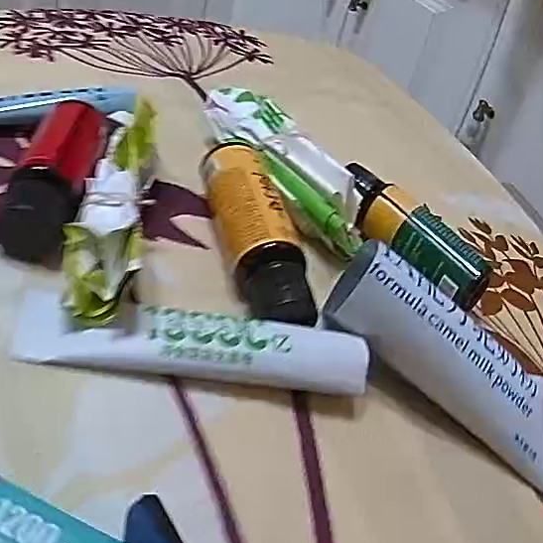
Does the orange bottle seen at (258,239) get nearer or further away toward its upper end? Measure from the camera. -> further away
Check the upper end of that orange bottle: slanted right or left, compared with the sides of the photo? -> left
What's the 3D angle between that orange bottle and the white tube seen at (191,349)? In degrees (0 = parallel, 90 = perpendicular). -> 78 deg
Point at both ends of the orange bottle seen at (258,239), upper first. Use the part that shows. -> (219,146) and (292,333)
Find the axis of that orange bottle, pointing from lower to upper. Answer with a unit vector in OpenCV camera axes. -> x=-0.29, y=-0.78, z=0.55
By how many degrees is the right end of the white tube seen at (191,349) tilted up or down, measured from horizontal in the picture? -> 5 deg down
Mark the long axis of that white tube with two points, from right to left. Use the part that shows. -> (368,364) and (12,336)
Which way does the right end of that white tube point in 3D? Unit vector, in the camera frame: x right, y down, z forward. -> x=0.97, y=0.08, z=0.24
